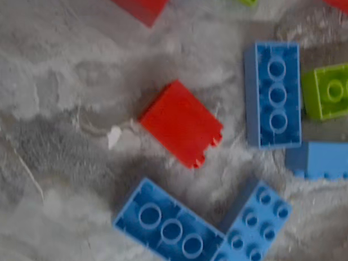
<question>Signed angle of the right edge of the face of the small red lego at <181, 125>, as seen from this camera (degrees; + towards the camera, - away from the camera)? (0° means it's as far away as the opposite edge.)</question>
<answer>-11</answer>
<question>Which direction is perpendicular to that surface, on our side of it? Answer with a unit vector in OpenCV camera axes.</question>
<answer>(0.18, 0.03, -0.98)</answer>
